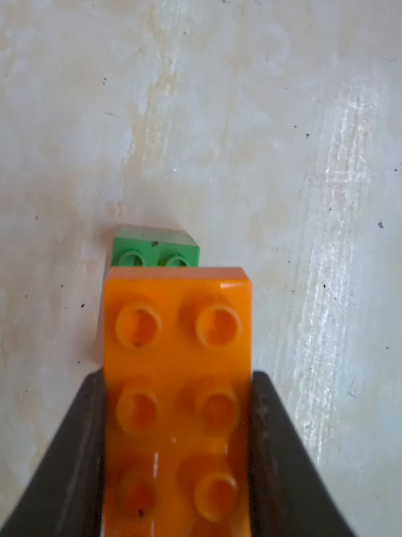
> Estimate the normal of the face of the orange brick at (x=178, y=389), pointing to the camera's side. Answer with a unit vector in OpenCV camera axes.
[0.06, 0.17, -0.98]
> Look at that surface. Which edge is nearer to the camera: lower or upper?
upper
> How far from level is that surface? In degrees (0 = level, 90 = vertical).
4°
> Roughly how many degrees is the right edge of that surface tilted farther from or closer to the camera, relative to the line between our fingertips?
0°
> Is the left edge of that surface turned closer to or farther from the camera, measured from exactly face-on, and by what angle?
0°
